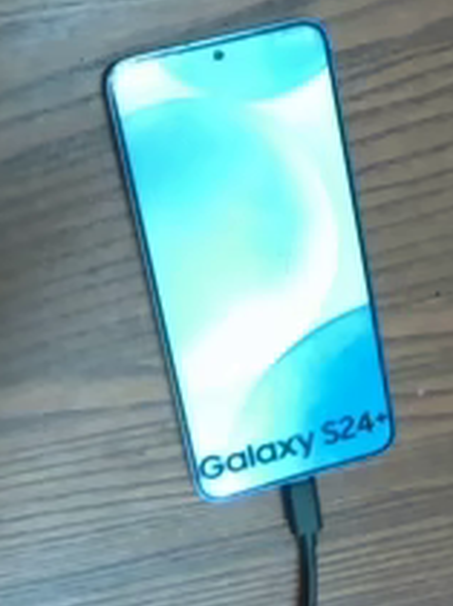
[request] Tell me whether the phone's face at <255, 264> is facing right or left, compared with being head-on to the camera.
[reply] right
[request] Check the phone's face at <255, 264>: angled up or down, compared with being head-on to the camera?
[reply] down
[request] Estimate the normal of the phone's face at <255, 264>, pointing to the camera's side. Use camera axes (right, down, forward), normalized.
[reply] x=0.25, y=0.28, z=-0.93
